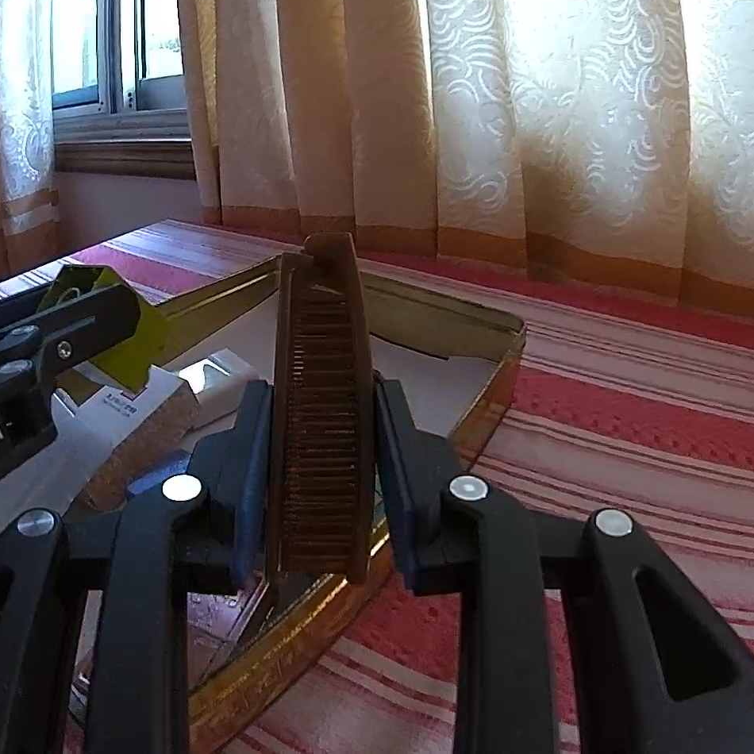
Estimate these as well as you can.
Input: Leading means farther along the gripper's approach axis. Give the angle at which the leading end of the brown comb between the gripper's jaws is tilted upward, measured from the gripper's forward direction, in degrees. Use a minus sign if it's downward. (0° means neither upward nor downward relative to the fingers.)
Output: 36
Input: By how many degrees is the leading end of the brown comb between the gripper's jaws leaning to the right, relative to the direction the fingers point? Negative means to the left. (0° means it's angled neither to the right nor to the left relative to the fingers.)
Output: -1
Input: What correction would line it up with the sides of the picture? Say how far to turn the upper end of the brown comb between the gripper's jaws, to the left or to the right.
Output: turn it right by 1°
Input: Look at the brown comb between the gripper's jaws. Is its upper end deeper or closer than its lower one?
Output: deeper
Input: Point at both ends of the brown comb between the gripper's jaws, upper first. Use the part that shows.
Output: (320, 233) and (323, 582)
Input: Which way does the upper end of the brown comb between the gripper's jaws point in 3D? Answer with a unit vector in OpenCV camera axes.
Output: x=-0.07, y=-0.90, z=0.44
